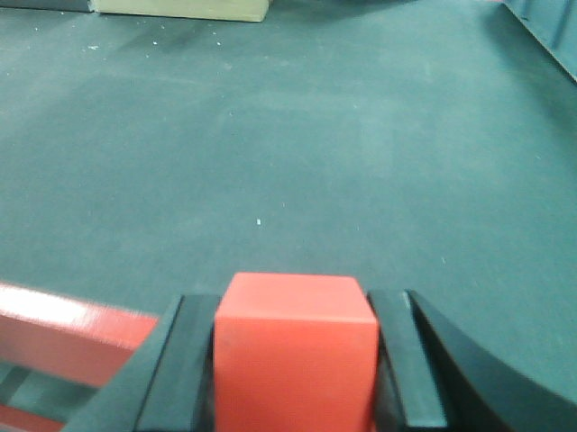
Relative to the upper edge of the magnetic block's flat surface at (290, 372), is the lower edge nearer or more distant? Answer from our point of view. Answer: more distant
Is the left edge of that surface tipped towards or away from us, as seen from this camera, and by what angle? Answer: 1 deg towards
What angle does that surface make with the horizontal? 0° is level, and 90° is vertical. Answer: 61 deg
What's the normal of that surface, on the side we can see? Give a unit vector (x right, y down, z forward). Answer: (0.01, 0.21, -0.98)
